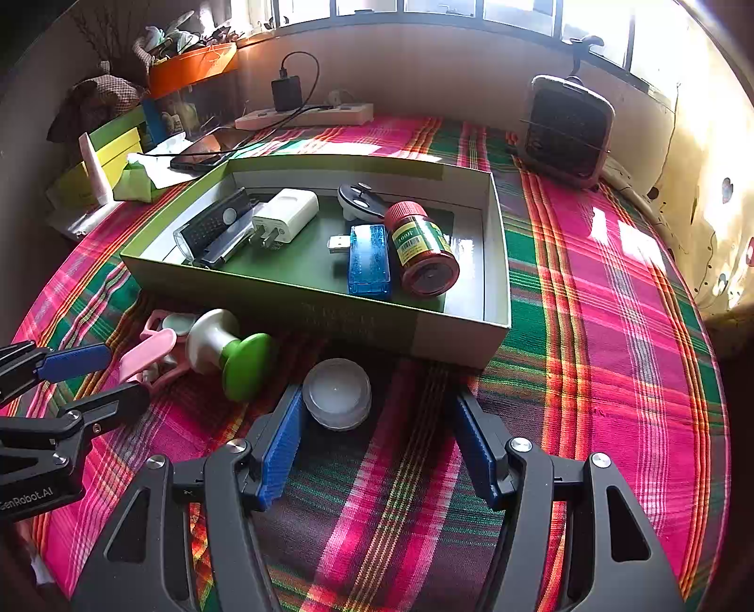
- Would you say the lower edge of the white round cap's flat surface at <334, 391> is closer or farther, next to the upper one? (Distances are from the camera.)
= closer
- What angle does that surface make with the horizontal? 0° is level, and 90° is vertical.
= 3 deg
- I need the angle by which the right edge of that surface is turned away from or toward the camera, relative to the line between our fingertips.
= toward by 3 deg
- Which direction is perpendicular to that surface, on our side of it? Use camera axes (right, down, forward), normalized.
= (-0.05, -0.61, -0.79)
